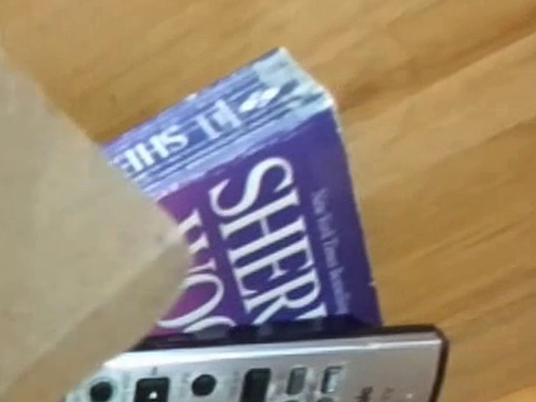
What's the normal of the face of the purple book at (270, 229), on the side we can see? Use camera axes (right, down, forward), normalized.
(0.44, 0.51, -0.74)
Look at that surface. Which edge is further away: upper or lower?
The lower edge
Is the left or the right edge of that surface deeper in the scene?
The right edge
